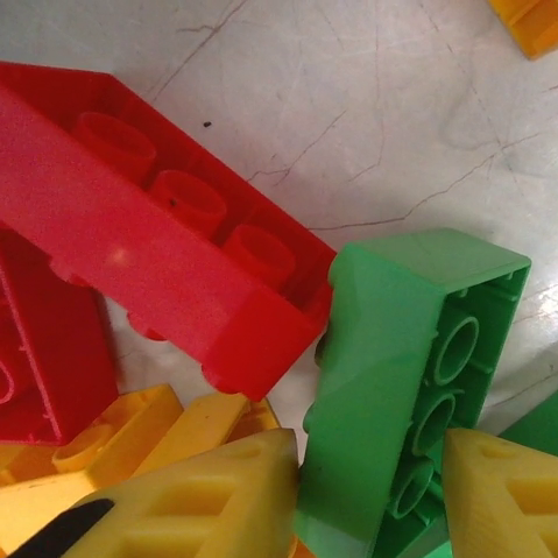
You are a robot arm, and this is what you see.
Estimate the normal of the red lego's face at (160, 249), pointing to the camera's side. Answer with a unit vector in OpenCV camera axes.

[-0.26, 0.27, -0.93]

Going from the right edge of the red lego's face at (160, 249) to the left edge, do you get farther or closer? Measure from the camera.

Farther.

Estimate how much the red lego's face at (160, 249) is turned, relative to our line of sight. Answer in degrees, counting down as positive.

14

